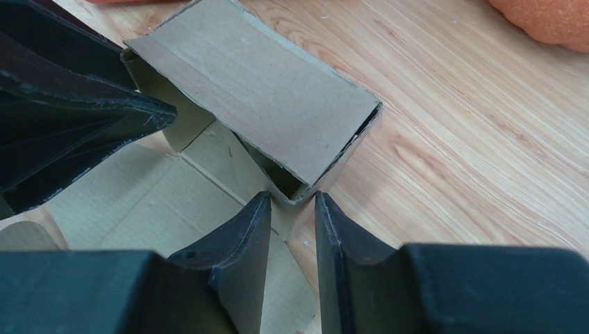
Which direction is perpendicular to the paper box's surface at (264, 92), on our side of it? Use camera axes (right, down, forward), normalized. (0.15, -0.43, -0.89)
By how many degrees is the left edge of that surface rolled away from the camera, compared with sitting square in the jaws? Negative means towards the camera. -9
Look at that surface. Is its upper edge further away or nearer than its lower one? Further away.
